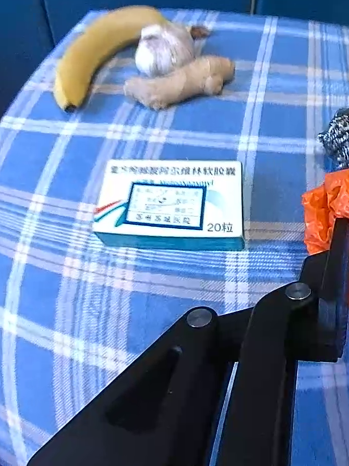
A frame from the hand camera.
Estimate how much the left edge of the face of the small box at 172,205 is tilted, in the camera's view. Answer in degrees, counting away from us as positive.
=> 14
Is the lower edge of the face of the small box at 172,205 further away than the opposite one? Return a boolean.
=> False
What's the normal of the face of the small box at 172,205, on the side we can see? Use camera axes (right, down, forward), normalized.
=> (-0.22, -0.41, -0.88)
